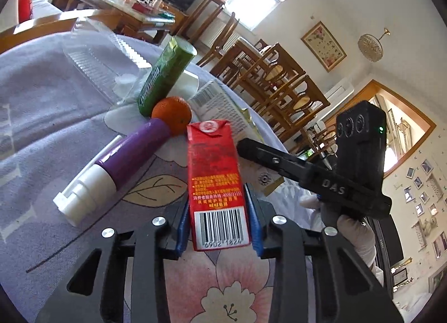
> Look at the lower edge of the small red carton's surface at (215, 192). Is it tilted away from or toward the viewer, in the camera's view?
Toward the viewer.
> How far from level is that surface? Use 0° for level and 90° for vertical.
39 degrees.
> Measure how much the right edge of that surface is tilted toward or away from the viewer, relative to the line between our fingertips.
0 degrees.
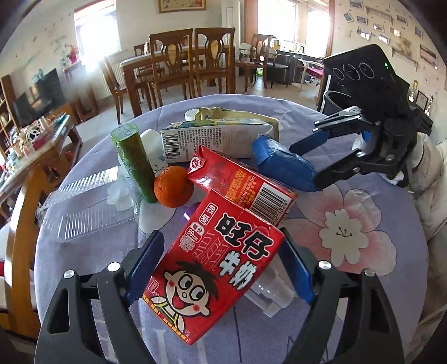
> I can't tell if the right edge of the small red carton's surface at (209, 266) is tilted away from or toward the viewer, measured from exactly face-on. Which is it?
Toward the viewer.
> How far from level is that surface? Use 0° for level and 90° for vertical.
23 degrees.
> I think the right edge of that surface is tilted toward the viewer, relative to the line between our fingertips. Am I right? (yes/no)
Yes.
